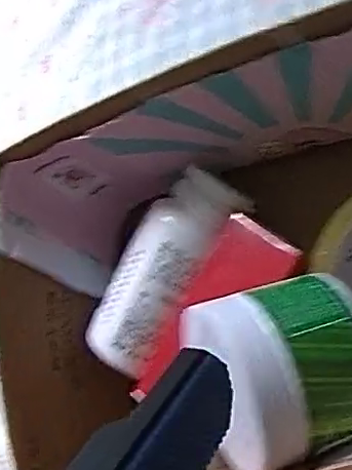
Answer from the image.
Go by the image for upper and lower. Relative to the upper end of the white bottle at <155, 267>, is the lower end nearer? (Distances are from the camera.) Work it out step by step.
Ends: lower <103, 362>; upper <212, 174>
Axis, upper to lower (right, down, forward): x=-0.54, y=0.84, z=0.11
Result: No.
